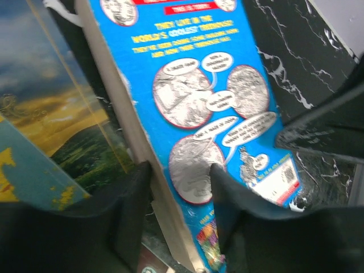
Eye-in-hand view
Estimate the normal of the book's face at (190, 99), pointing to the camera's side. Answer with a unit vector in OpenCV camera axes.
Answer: [0.45, -0.11, -0.89]
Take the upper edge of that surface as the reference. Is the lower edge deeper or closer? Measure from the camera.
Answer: Closer
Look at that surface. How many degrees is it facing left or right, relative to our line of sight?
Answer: 30 degrees right
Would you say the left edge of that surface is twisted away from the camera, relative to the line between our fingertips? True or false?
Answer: False
